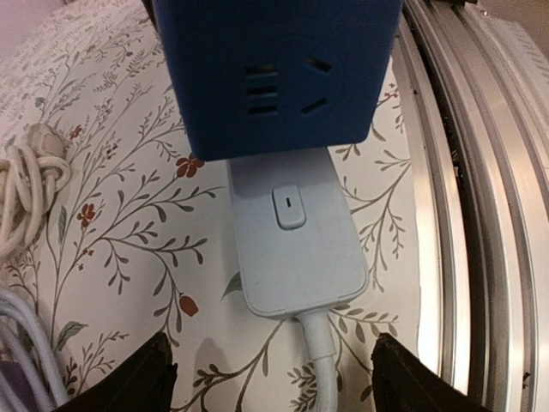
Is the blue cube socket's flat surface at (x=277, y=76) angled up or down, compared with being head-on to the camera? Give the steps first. Normal (right, down, forward): (0.15, 0.83, -0.54)
Result: down
